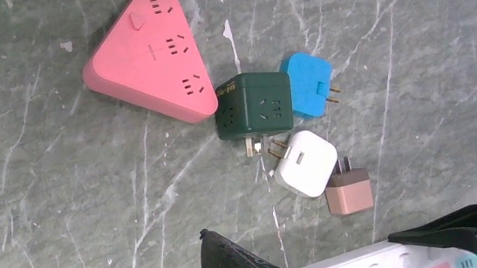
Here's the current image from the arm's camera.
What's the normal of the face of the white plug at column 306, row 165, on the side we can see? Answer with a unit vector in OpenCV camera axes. (0.47, -0.16, -0.87)
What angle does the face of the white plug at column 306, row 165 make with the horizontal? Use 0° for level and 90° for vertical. 1°.
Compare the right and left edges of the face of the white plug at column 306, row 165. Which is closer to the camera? The left edge.
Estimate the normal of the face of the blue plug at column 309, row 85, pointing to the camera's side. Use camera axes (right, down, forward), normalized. (0.51, -0.14, -0.85)
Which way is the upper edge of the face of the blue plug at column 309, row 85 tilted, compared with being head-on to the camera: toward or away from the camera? Away from the camera.
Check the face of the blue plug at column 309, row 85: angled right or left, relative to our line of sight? Right.
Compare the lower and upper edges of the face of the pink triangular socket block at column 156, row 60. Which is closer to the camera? The lower edge.
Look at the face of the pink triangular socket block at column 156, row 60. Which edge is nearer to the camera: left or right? The left edge.
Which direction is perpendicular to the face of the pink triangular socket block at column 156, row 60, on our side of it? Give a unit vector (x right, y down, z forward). (0.63, -0.21, -0.74)
